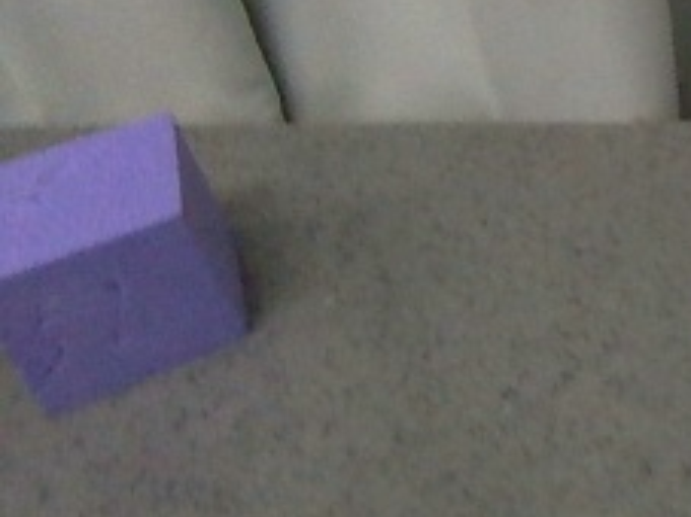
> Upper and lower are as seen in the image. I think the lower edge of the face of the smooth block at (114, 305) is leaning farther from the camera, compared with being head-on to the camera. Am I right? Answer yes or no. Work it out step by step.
Normal (right, down, forward): [0.23, 0.66, -0.72]
Result: yes
